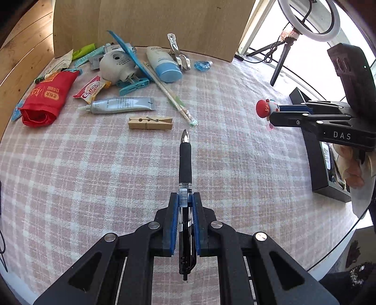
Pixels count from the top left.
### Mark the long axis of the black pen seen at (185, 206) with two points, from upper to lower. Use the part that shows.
(184, 129) and (187, 281)

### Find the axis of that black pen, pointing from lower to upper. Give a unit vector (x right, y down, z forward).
x=-0.03, y=-0.83, z=0.56

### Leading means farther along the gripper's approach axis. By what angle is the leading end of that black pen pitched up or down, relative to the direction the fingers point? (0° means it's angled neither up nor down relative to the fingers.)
43° up

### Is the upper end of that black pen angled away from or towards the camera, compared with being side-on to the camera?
away

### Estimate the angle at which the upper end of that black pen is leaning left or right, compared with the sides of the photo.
1° left

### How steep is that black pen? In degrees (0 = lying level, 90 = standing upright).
9°

